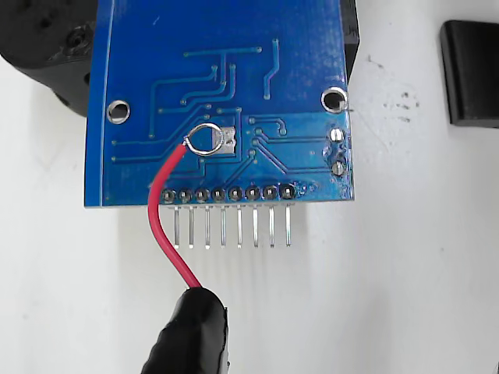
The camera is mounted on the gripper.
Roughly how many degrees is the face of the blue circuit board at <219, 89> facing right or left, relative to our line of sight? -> 7 degrees left
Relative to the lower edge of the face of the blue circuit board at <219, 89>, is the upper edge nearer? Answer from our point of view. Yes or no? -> No
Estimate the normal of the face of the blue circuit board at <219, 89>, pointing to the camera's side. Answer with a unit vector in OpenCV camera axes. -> [-0.06, -0.13, -0.99]
